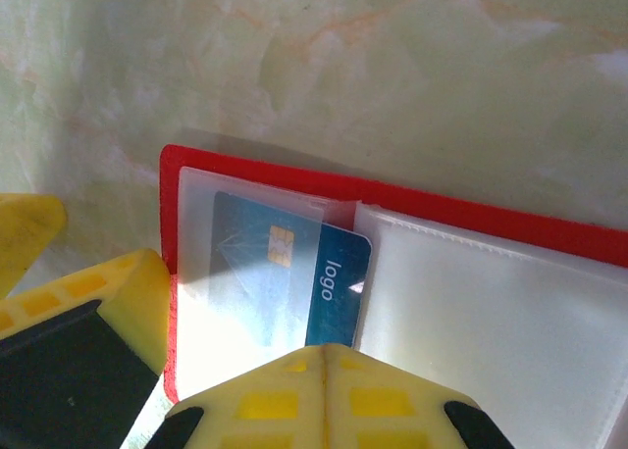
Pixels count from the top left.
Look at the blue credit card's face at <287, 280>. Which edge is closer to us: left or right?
Right.
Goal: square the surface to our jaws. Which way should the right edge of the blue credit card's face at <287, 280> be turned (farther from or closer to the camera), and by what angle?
Turn it farther from the camera by 33 deg.
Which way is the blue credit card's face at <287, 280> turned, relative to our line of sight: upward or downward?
Down.
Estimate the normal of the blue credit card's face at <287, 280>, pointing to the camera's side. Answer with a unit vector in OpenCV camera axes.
x=-0.55, y=0.19, z=-0.81
